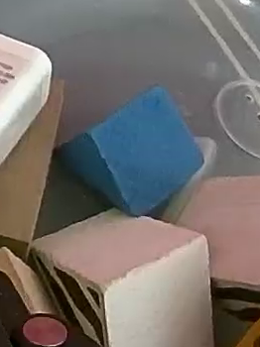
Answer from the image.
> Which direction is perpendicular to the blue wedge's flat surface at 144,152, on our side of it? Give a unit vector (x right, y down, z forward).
(0.50, -0.17, -0.85)
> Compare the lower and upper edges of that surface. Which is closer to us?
the lower edge
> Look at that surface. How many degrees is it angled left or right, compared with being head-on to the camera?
32 degrees right
